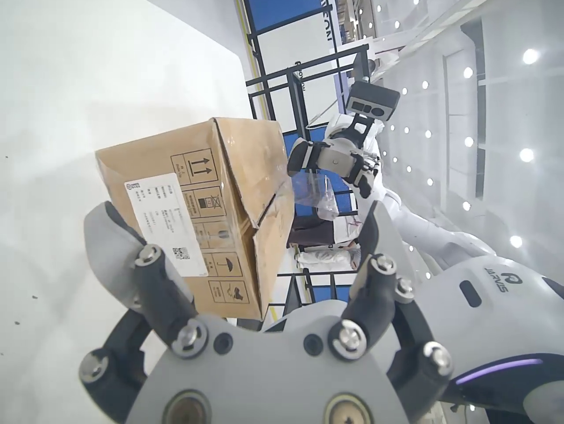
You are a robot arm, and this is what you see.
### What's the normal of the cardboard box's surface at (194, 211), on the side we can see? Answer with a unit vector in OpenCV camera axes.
x=-0.16, y=0.36, z=-0.92

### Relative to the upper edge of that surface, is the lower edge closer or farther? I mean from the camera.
Farther

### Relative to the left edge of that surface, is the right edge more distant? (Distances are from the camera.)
No

